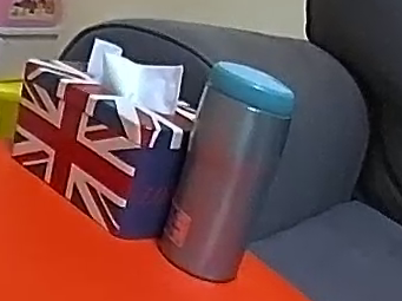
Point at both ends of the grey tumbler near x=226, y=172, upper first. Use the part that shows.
x=255, y=69 and x=192, y=274
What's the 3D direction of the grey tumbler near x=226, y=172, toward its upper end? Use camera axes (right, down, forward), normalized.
x=0.30, y=-0.92, z=-0.26
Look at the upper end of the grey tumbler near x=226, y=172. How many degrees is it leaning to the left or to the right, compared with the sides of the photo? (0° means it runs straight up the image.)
17 degrees right
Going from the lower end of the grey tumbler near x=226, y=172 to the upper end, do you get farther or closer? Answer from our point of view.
Closer
